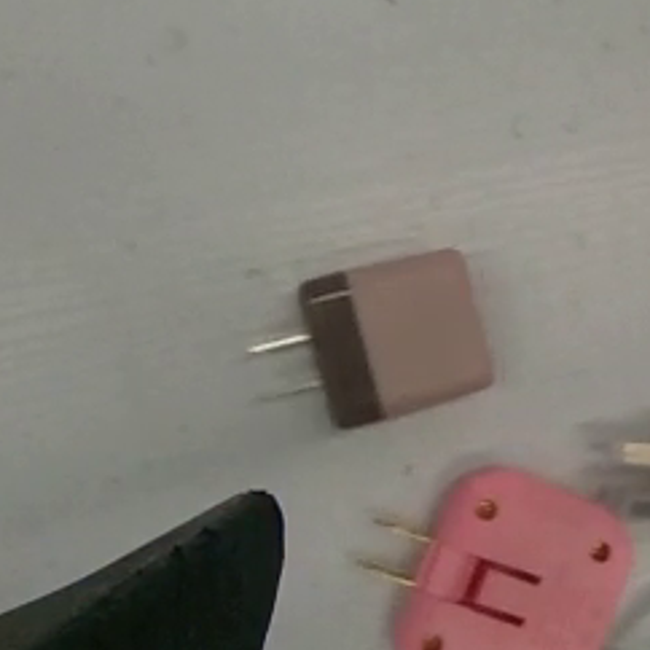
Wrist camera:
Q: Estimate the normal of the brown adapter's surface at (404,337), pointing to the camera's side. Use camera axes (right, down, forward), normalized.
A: [0.07, -0.04, -1.00]
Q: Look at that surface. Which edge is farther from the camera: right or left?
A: The right edge
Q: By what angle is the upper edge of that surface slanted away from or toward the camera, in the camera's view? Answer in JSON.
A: {"direction": "away", "degrees": 2}
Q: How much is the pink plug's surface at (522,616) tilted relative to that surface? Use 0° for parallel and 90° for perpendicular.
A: 4 deg
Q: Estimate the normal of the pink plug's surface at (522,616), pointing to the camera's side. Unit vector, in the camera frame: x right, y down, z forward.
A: [0.01, -0.05, -1.00]
